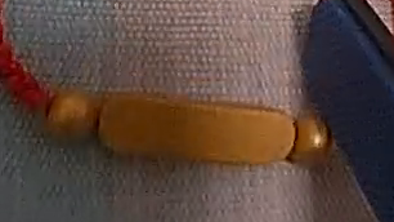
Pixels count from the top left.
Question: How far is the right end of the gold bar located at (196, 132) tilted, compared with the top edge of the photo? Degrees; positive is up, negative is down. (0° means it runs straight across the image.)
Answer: -6

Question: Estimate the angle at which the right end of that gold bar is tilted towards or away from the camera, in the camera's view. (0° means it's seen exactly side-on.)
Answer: 14 degrees away

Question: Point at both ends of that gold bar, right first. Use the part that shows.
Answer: (295, 139) and (97, 120)

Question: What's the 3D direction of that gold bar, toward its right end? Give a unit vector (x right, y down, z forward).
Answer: (0.97, 0.12, 0.23)

